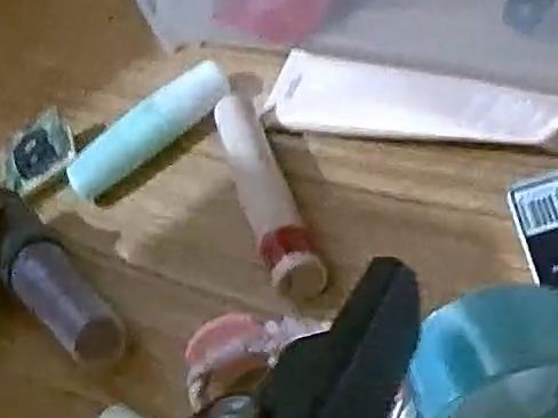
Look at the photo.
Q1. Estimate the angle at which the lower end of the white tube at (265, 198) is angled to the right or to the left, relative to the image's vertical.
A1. 22 degrees to the right

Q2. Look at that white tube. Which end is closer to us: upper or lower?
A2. the lower end

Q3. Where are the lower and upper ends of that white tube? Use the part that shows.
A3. (309, 300) and (227, 94)

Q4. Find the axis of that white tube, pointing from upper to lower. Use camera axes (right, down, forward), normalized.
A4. x=0.27, y=0.63, z=-0.73

